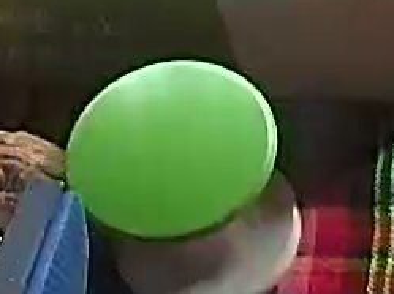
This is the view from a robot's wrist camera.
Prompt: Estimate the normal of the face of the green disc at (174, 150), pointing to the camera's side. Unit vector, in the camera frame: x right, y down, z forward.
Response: x=-0.20, y=-0.51, z=-0.83

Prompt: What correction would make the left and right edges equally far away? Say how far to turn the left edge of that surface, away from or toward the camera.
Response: Turn it 15 deg toward the camera

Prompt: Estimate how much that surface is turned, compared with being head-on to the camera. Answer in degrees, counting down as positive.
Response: -32

